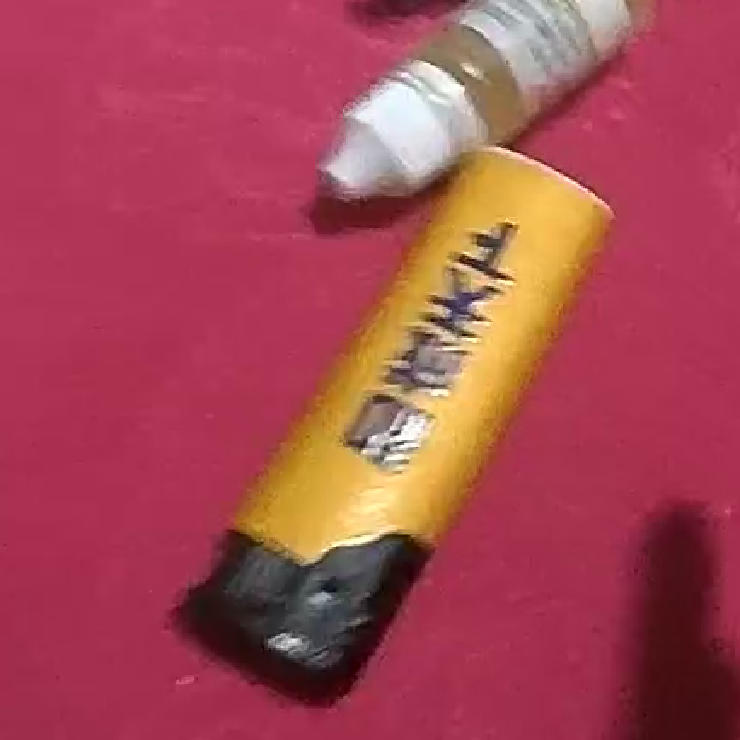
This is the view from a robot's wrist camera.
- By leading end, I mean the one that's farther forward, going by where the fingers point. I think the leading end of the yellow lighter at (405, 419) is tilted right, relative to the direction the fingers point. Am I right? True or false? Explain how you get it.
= Ends: upper (549, 168); lower (252, 664)
Axis, lower to upper (right, down, forward): x=0.50, y=-0.81, z=0.30
Fingers: x=0.00, y=-0.51, z=0.86
Result: true
